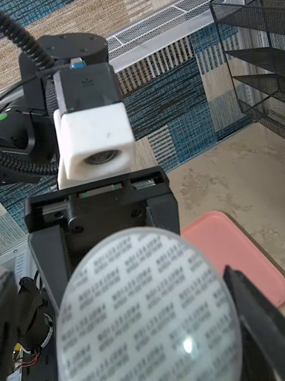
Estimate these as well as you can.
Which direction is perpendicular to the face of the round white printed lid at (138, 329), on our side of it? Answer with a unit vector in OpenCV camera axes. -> [0.04, -0.41, -0.91]
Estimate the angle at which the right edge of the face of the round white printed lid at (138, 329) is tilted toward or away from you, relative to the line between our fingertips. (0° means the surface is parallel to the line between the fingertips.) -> 1° toward.
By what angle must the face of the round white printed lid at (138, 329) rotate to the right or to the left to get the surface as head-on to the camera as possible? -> Turn it 2° left.
